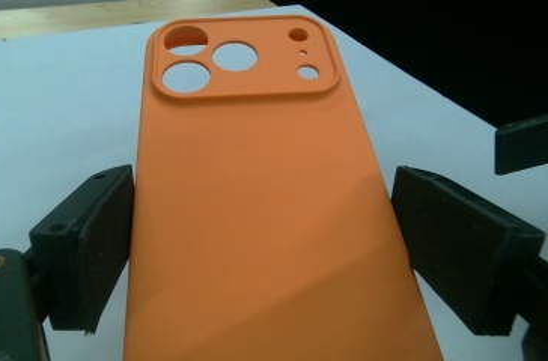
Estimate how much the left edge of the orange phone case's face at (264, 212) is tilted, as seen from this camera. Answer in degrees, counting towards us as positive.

5

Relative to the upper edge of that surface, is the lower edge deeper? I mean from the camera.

no

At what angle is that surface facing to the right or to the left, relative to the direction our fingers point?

left by 1 degree

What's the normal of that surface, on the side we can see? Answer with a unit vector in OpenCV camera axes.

(0.11, -0.45, -0.88)

